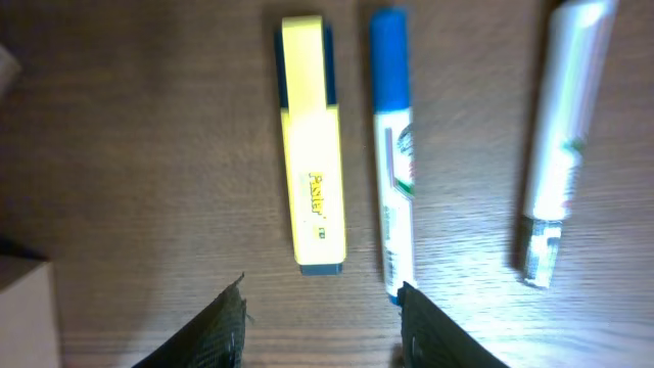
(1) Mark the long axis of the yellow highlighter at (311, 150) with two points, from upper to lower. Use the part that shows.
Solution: (298, 16) and (323, 275)
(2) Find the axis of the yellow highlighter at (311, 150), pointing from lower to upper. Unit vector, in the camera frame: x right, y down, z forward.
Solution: x=-0.08, y=-0.93, z=-0.35
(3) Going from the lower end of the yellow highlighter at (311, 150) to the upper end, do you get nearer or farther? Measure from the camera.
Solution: nearer
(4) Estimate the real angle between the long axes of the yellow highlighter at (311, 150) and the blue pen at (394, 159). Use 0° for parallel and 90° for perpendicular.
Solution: 3°
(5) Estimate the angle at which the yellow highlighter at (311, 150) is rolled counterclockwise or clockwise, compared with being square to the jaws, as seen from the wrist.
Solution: CCW by 5°
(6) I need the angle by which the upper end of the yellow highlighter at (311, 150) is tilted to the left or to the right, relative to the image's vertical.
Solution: left by 6°
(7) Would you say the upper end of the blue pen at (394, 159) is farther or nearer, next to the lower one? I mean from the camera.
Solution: nearer
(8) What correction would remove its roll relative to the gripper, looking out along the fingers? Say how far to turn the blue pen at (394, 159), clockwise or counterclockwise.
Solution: turn it CW by 7°
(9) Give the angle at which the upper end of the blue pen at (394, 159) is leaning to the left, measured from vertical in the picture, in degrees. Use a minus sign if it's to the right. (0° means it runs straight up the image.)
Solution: 3
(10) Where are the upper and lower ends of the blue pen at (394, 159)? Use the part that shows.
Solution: (386, 8) and (400, 304)
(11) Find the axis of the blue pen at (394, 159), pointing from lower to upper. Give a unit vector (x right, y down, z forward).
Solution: x=-0.11, y=-0.95, z=-0.31
